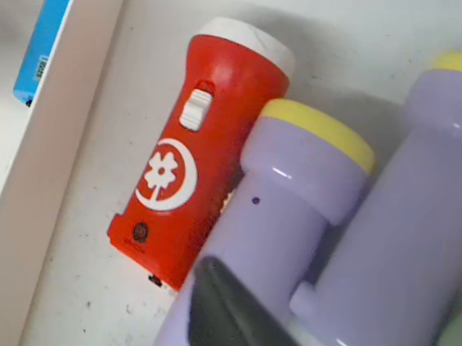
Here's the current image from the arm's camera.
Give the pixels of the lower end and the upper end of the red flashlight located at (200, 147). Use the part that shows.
(145, 273) and (252, 26)

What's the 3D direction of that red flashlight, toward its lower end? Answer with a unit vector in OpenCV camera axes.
(-0.43, 0.89, -0.13)

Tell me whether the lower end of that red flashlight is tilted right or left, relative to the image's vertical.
Left.

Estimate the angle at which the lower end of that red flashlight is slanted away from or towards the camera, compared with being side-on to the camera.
8° towards.

